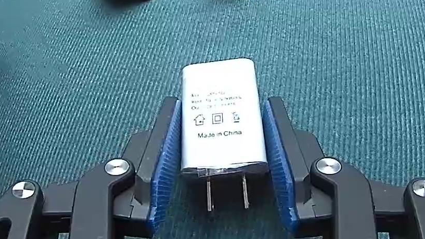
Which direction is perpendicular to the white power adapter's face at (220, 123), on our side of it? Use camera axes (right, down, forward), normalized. [-0.12, -0.48, -0.87]
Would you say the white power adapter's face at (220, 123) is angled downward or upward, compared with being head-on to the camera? Up.
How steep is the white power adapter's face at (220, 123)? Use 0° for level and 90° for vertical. 8 deg.
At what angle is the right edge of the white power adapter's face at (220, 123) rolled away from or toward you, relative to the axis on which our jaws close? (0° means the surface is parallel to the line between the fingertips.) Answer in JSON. {"direction": "toward", "degrees": 5}
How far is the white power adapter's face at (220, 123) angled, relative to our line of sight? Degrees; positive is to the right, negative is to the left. -7
